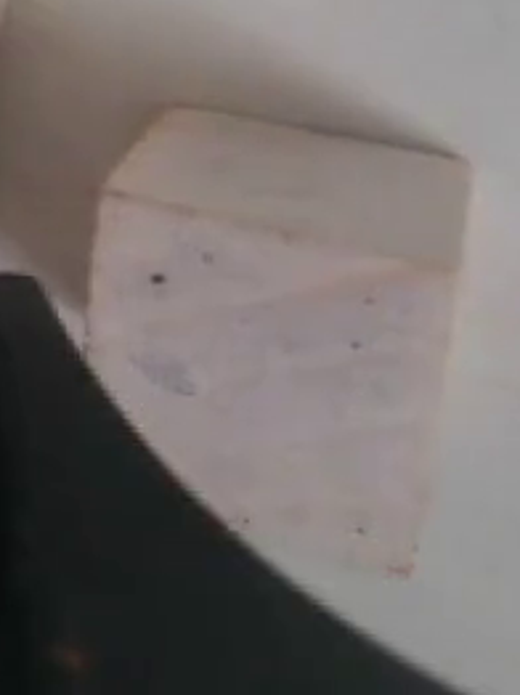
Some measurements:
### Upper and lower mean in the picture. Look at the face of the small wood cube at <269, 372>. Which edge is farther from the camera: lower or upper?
lower

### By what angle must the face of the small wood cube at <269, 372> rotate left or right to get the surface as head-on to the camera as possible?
turn it right by 9°

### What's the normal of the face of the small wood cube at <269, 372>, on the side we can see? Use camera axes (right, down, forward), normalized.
x=-0.15, y=0.39, z=-0.91

